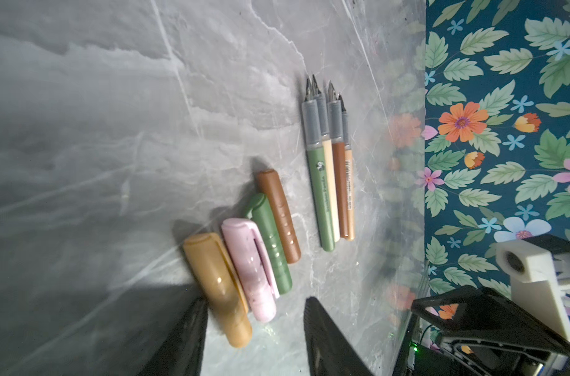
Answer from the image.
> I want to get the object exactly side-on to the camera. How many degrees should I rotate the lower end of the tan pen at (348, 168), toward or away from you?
Turn it 2 degrees toward me
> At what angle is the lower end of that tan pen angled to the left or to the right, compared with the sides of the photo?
3 degrees right
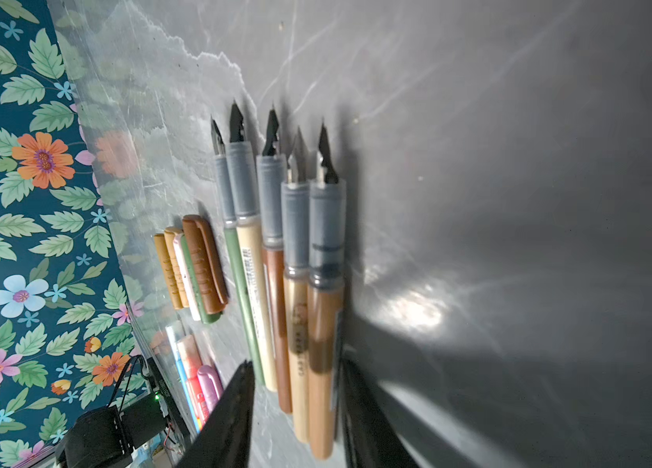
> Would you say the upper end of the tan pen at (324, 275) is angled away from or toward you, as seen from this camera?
Toward
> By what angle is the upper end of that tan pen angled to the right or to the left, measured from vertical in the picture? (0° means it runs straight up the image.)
1 degree right
